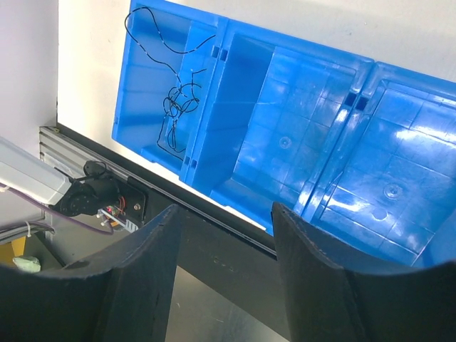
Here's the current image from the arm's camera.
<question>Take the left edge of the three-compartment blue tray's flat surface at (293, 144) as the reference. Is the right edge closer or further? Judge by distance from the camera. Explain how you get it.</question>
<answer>Normal (right, down, forward): x=-0.50, y=0.21, z=-0.84
Result: closer</answer>
